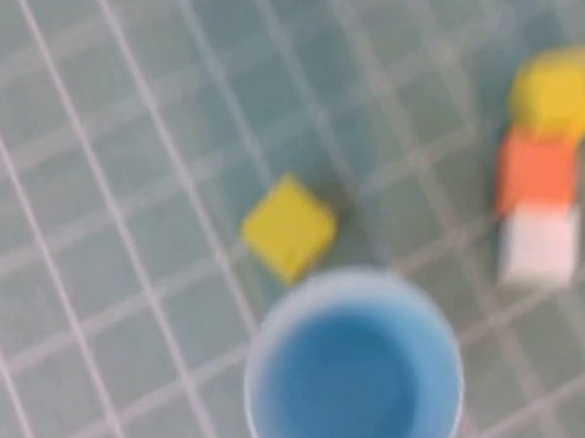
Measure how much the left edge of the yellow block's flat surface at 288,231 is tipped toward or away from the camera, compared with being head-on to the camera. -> away by 1°
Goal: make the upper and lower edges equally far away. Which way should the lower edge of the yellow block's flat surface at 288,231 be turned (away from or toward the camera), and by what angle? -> turn it away from the camera by 5°
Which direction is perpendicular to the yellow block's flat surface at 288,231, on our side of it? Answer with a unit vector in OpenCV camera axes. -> (-0.01, -0.10, -1.00)
